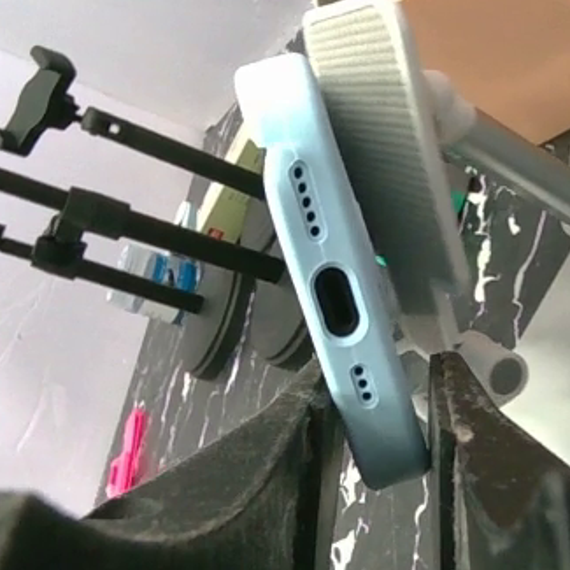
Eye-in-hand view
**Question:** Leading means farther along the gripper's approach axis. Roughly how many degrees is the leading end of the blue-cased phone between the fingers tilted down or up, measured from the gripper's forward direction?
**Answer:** Up by 46 degrees

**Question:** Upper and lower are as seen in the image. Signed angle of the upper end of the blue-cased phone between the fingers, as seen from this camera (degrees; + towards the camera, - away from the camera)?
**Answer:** 4

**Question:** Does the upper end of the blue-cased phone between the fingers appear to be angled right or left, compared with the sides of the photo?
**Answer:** Left

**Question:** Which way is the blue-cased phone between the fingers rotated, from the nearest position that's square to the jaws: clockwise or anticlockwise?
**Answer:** Anticlockwise

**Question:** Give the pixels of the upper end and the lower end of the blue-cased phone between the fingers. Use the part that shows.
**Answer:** (270, 58) and (393, 483)

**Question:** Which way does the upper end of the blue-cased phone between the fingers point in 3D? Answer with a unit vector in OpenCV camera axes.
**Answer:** [-0.28, -0.96, -0.06]

